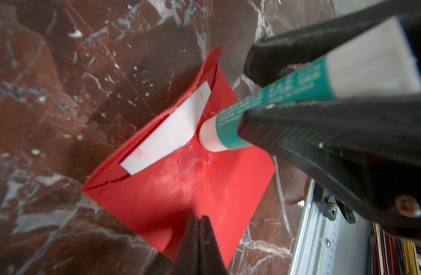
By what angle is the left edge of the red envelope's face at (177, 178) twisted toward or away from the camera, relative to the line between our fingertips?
toward the camera by 35 deg
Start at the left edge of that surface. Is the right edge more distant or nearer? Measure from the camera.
more distant
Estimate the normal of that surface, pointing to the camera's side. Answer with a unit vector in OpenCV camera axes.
[0.63, -0.02, -0.78]
